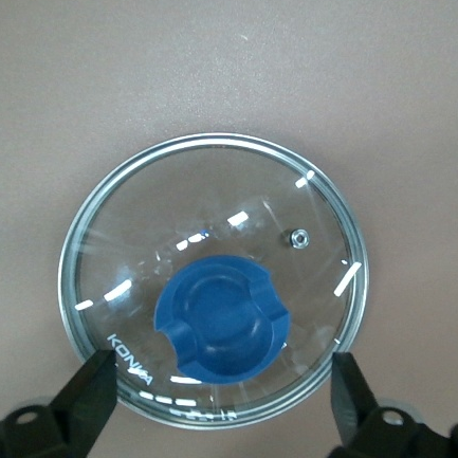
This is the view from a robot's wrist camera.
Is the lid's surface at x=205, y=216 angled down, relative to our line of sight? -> Yes
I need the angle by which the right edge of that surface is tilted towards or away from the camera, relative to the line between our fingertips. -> Away from the camera by 7°
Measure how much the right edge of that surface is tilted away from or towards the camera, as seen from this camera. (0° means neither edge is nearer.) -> Away from the camera by 1°
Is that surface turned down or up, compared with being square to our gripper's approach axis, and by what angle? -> Down by 4°
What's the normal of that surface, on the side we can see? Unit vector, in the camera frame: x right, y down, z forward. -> [0.07, 0.20, -0.98]
